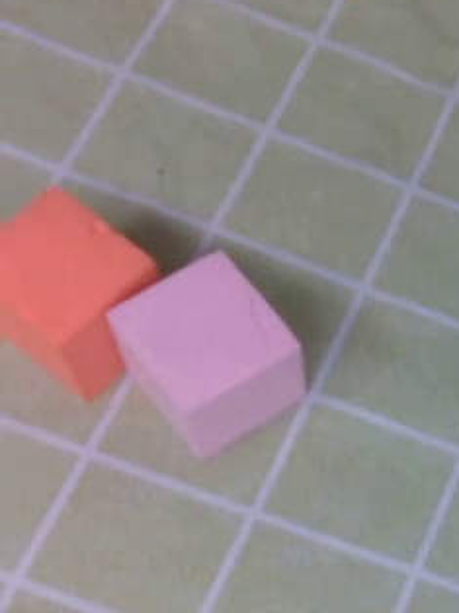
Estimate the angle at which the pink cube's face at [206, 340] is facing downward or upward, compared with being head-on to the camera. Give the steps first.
Normal (right, down, forward): x=-0.08, y=-0.42, z=-0.90
Result: 24 deg up
